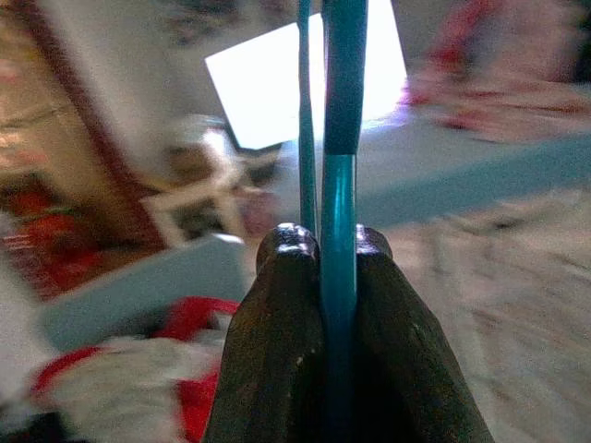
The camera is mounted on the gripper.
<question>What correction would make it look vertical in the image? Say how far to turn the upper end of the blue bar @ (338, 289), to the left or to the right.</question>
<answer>0°</answer>
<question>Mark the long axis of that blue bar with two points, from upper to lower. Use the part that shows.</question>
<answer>(338, 155) and (338, 442)</answer>
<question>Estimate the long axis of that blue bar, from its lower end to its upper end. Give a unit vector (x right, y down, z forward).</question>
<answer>[0.02, -0.99, 0.15]</answer>
